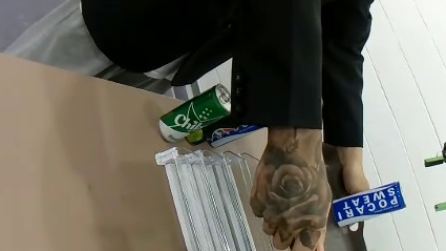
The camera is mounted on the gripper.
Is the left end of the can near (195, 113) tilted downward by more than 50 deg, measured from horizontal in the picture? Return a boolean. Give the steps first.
Ends: left (160, 133); right (230, 94)
Result: false
